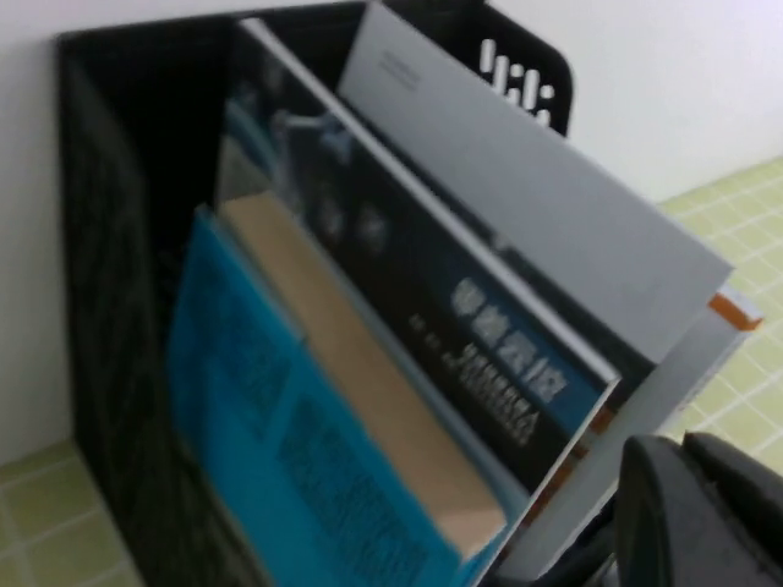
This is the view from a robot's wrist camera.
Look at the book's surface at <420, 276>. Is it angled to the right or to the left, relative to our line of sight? Left.
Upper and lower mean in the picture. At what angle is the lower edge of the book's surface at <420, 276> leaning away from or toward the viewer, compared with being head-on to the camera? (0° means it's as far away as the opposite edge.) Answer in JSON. {"direction": "away", "degrees": 8}
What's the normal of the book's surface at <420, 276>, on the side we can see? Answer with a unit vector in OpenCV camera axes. (-0.77, 0.11, -0.64)
